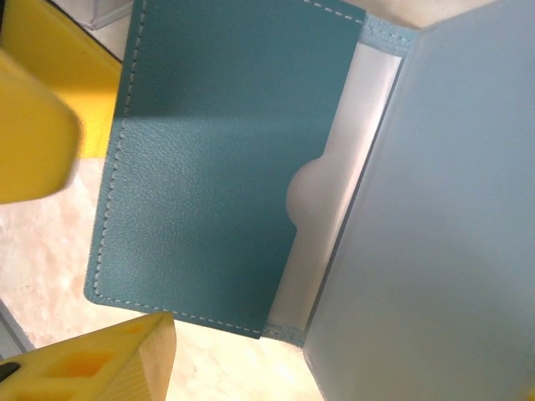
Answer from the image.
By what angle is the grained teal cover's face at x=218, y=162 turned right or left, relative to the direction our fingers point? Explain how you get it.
Normal (right, down, forward): x=0.08, y=0.22, z=-0.97
Fingers: x=0.00, y=-0.42, z=0.91
Result: right by 5 degrees
